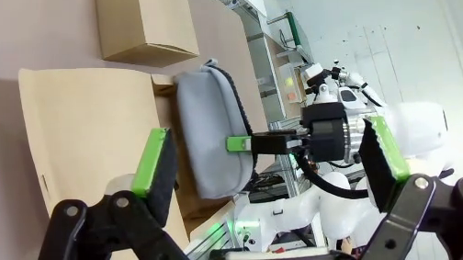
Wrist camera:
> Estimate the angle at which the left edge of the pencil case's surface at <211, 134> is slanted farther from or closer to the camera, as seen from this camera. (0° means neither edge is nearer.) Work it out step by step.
Normal (right, down, forward): x=0.13, y=-0.02, z=-0.99
Result: 4 deg closer
